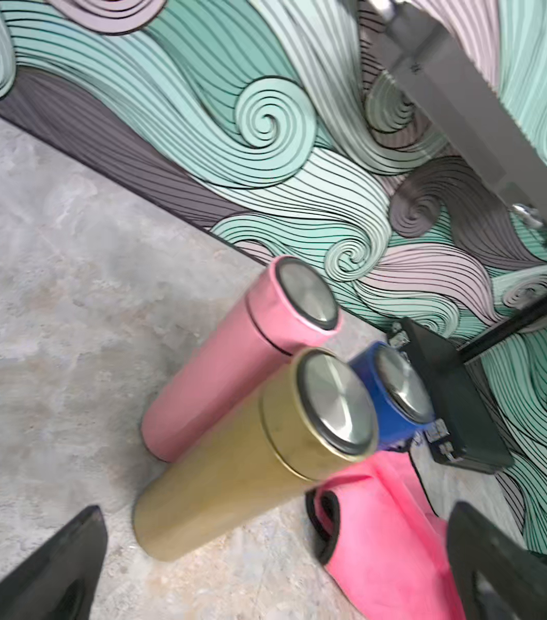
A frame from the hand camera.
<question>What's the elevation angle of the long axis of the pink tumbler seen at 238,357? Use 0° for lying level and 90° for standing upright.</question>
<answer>89 degrees</answer>
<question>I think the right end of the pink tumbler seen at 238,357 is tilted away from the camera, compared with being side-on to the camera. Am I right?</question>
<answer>No</answer>
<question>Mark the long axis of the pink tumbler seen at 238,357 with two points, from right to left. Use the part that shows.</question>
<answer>320,276 and 147,447</answer>
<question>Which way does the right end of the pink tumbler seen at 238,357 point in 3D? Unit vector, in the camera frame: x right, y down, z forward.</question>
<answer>[0.60, -0.58, -0.55]</answer>
